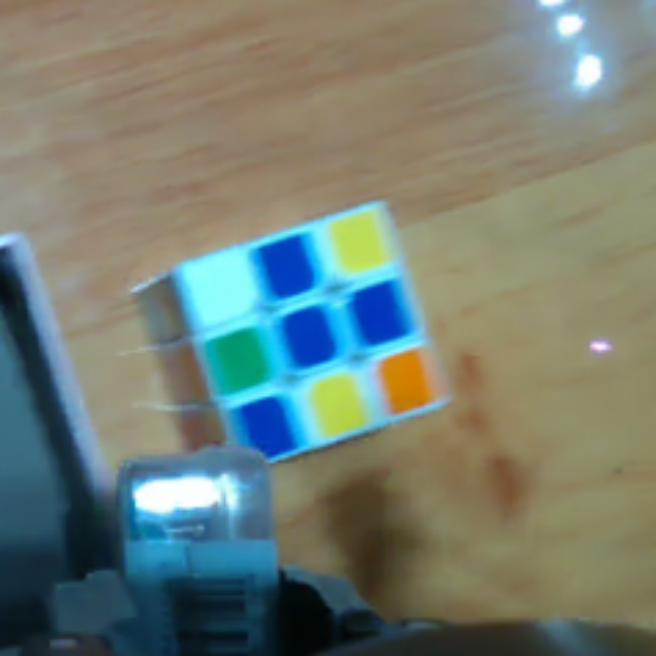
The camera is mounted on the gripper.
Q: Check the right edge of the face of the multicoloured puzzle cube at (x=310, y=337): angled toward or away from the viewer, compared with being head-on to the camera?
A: away from the viewer
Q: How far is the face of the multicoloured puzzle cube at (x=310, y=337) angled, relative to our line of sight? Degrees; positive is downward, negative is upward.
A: -3
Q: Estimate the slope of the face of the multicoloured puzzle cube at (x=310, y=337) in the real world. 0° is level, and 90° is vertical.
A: 0°
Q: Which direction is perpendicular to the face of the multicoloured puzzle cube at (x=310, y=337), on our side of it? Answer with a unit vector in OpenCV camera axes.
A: [0.34, -0.06, -0.94]
